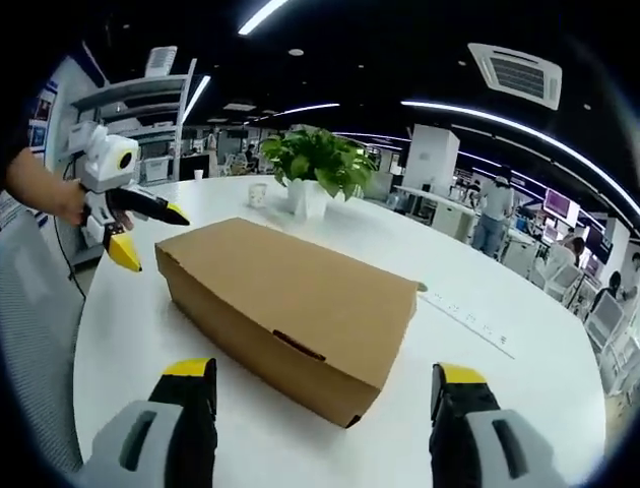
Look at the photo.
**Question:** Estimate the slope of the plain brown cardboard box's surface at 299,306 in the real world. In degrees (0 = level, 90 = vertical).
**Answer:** 1 degree

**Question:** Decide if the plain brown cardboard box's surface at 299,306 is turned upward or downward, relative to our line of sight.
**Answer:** upward

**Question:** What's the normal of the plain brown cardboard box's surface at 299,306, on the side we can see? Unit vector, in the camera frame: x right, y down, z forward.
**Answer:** x=0.14, y=-0.91, z=-0.40

